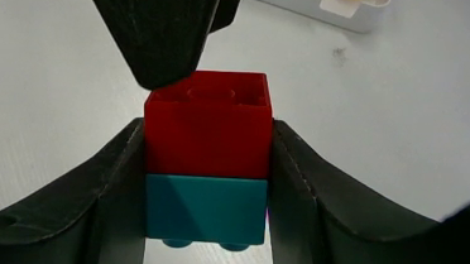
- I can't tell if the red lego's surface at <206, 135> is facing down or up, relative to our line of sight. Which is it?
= Down.
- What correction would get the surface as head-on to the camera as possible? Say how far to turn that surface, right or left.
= Turn it 3 degrees right.
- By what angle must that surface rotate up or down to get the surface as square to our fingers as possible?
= Turn it 37 degrees down.
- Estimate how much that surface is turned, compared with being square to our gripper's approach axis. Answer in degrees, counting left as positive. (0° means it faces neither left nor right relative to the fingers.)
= 2
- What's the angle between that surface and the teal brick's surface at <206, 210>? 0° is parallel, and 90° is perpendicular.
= 1 degree.
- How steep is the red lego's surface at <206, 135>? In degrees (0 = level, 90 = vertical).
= 49 degrees.
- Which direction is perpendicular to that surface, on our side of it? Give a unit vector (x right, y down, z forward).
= (0.01, 0.35, -0.94)
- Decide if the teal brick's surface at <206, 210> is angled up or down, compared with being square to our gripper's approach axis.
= Up.
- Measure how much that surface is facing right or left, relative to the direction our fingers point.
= 1 degree left.
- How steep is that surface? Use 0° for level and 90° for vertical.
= 48 degrees.
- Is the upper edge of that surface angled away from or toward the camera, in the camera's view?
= Toward.
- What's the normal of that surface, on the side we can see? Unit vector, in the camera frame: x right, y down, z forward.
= (0.02, 0.33, -0.94)
